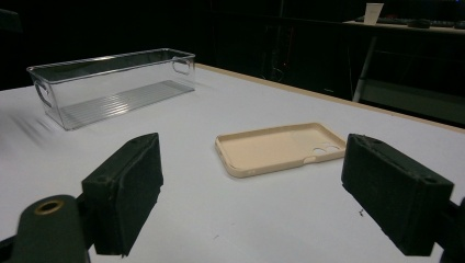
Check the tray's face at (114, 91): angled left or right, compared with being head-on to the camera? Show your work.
Normal (right, down, forward): x=0.76, y=0.38, z=-0.53
Result: Right
